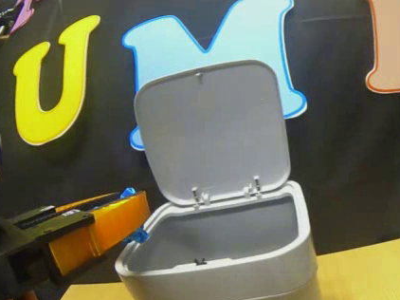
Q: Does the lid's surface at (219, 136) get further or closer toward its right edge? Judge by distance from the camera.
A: Closer
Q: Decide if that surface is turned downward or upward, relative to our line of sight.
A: Downward
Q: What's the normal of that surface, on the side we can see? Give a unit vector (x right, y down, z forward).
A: [-0.25, 0.30, -0.92]
